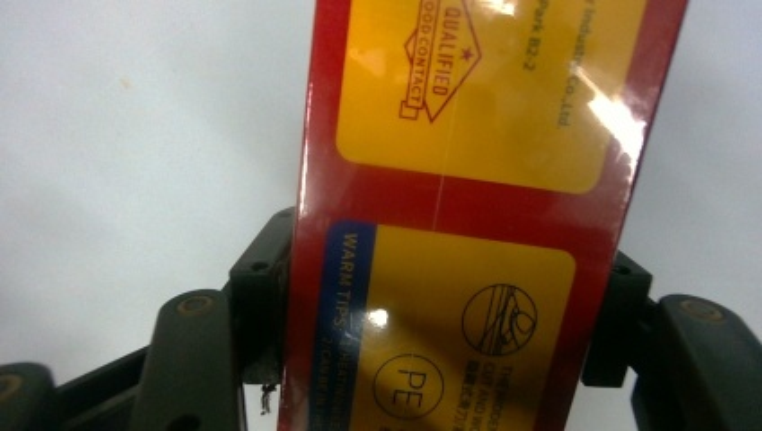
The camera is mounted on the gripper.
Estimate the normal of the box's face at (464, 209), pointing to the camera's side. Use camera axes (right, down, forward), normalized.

(-0.05, 0.22, -0.97)

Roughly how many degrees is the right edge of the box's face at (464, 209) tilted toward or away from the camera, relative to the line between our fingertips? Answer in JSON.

{"direction": "toward", "degrees": 3}

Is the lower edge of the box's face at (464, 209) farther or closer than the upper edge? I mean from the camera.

Farther.

